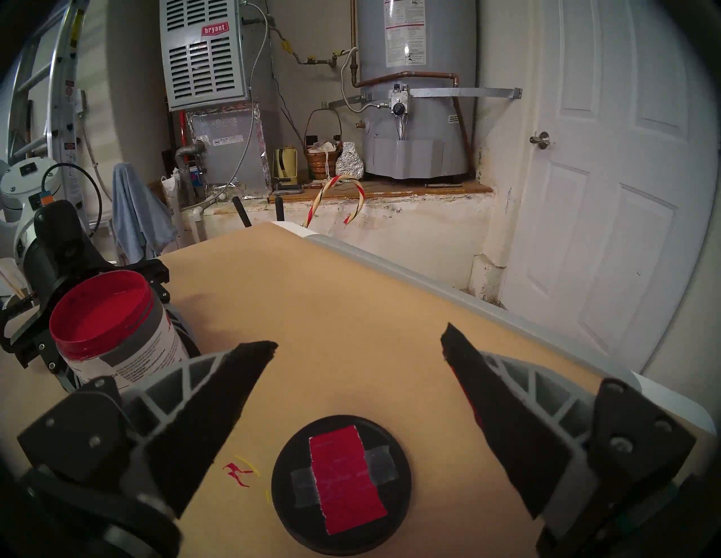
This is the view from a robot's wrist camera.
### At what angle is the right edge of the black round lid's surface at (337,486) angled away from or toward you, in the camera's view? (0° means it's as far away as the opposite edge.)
toward by 5 degrees

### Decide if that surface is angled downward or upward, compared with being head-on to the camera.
up

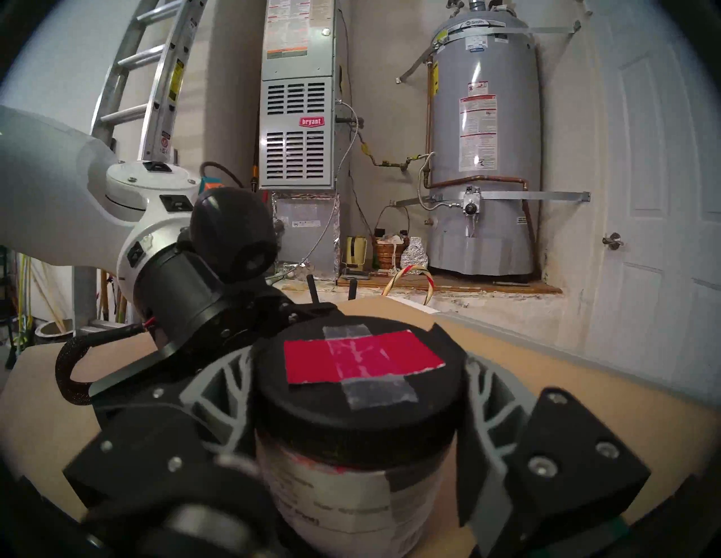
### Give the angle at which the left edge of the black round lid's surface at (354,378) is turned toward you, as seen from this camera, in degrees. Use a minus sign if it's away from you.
2

